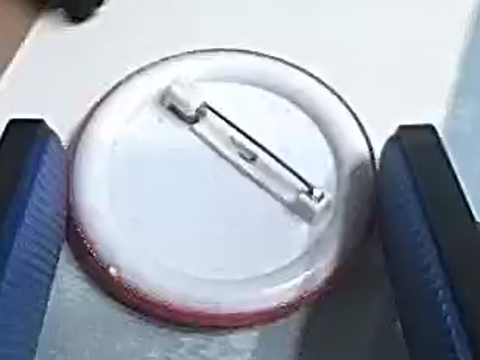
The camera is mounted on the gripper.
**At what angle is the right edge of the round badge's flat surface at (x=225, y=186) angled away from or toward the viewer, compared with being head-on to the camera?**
0 deg

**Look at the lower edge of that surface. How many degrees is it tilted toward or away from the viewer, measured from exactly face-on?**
toward by 27 deg

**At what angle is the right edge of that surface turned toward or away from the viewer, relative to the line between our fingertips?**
0 deg

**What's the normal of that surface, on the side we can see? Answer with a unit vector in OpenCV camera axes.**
x=0.01, y=-0.46, z=-0.89

